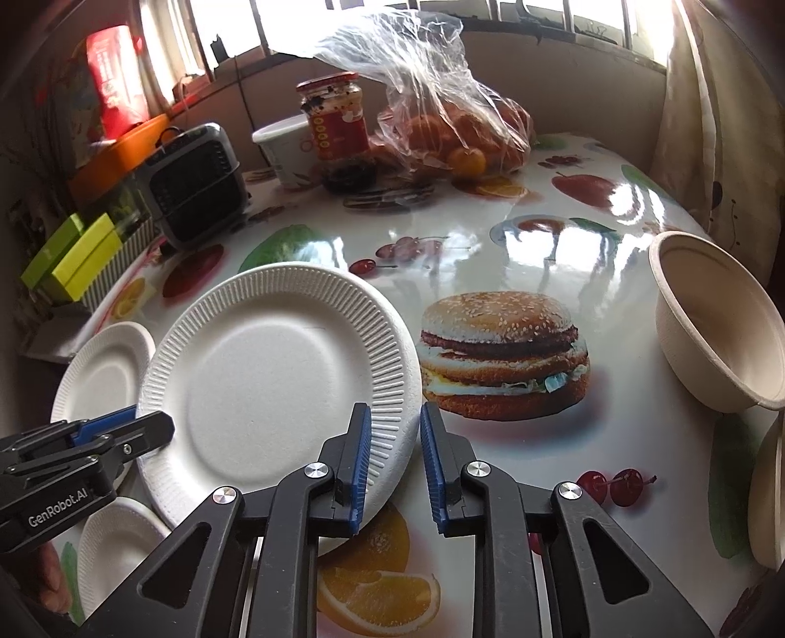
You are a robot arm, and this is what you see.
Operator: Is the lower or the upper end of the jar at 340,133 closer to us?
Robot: The upper end
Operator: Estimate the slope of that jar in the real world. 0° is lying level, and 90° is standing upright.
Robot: 89°
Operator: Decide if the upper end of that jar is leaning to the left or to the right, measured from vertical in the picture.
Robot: To the left
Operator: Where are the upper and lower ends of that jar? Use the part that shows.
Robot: 325,76 and 354,191
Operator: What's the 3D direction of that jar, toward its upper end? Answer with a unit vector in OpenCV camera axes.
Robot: x=-0.15, y=-0.65, z=-0.75
